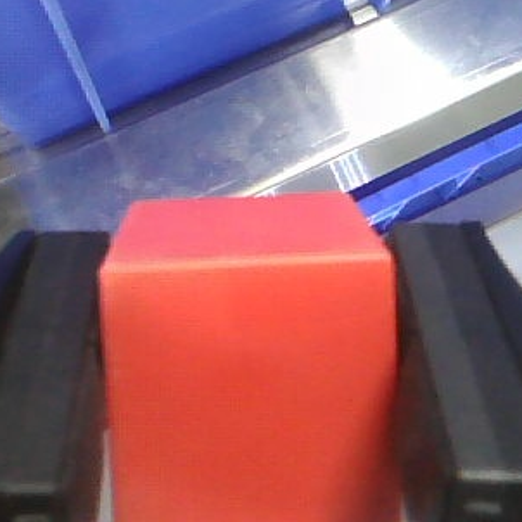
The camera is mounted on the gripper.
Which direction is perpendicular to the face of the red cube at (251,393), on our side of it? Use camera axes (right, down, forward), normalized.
x=0.10, y=0.35, z=-0.93
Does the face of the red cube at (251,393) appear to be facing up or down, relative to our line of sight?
Down
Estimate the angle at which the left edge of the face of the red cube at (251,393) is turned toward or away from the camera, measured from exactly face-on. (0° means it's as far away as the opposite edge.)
6° toward the camera
